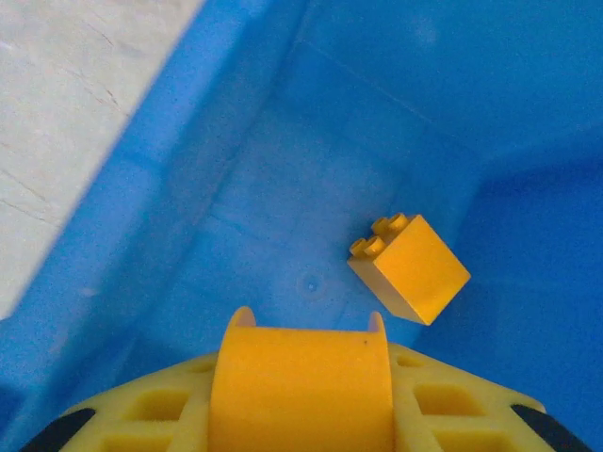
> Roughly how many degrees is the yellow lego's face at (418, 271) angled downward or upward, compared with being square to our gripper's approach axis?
upward by 36 degrees
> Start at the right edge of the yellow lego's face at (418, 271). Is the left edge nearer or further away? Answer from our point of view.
nearer
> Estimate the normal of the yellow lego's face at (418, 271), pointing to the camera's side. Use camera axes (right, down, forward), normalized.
x=0.25, y=-0.17, z=-0.95
